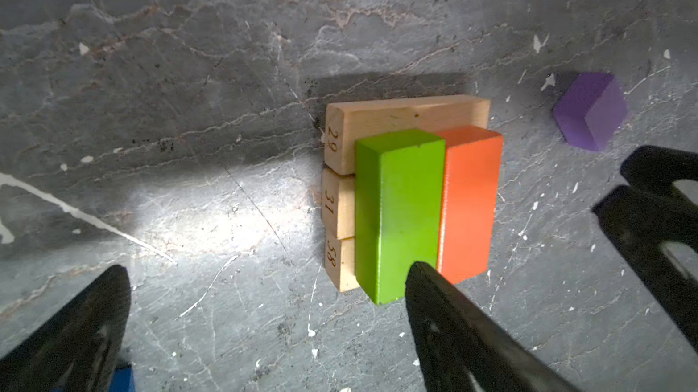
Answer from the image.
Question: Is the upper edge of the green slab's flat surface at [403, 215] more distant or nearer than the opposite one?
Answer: Nearer

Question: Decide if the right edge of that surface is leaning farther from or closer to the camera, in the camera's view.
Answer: Farther

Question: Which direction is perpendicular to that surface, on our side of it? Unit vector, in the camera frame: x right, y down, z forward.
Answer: [0.51, 0.42, -0.75]

